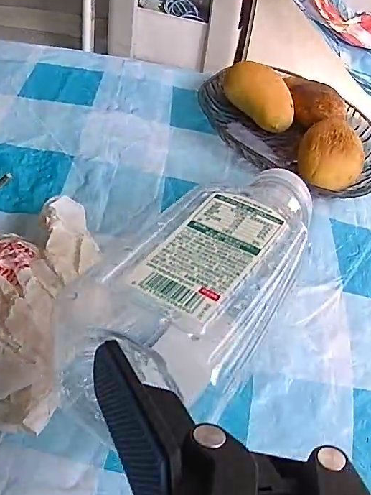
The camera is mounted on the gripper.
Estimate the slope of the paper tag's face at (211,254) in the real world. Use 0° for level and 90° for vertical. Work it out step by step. Normal (right, down, forward): (0.16, -0.70, -0.70)
Up: (0.26, -0.66, -0.71)
Result: 6 degrees
